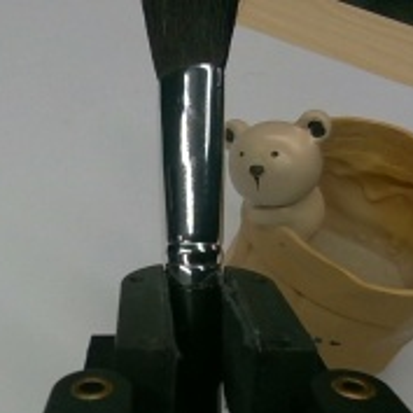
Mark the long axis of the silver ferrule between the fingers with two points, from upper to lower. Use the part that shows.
(192,66) and (195,285)
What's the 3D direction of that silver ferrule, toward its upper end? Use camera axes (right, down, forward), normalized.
[-0.02, -0.99, 0.14]
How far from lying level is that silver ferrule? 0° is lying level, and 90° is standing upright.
32°
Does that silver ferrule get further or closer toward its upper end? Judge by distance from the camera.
further
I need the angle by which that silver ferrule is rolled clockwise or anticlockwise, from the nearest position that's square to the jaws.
anticlockwise by 1°
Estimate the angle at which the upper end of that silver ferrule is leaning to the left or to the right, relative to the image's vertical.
left by 1°
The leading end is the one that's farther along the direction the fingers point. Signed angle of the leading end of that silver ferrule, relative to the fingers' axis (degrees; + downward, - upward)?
-72
